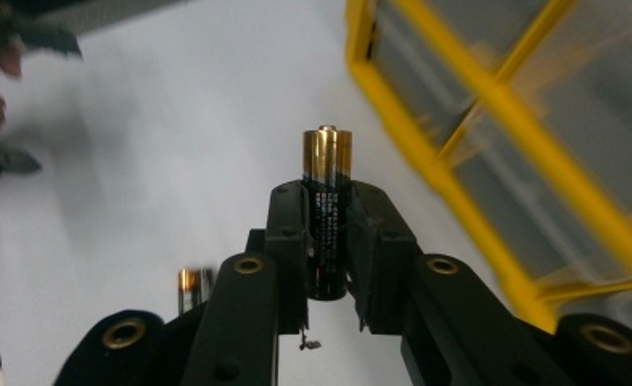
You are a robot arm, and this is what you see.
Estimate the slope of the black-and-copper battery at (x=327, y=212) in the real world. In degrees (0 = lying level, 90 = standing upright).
33 degrees
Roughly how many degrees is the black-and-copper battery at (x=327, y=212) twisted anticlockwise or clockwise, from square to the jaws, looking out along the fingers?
3 degrees anticlockwise
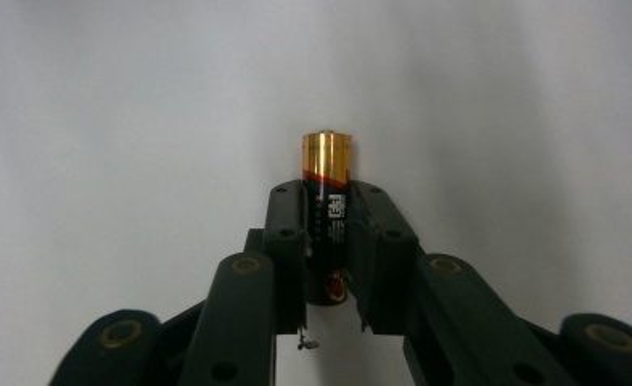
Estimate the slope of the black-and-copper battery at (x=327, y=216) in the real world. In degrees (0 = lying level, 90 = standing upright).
3 degrees
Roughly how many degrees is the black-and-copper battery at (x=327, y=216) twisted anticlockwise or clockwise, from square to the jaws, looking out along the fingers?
1 degree anticlockwise
